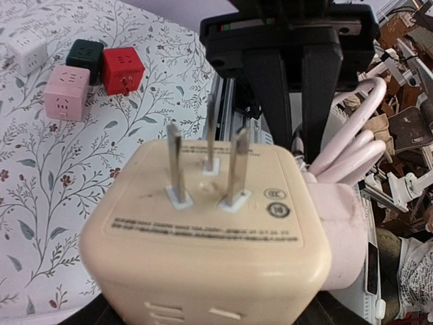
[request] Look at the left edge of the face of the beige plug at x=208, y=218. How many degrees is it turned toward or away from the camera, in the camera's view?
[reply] 0°
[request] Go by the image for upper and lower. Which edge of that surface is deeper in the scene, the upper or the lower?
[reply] upper
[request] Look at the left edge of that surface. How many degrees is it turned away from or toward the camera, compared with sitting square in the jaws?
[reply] 1° toward
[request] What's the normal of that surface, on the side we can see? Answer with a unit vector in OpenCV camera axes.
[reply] (0.03, -0.84, -0.54)
